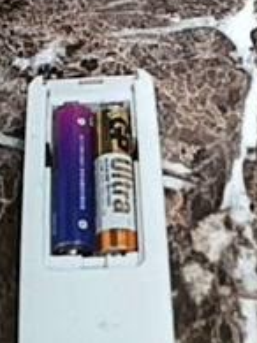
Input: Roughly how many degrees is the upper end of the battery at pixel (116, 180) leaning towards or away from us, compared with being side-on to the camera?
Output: Away by 33 degrees
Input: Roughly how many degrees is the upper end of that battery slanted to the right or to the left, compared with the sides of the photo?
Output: Left by 2 degrees
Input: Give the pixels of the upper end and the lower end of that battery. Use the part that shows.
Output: (114, 106) and (118, 253)
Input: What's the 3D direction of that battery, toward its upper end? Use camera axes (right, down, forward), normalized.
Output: (-0.03, -0.84, 0.54)
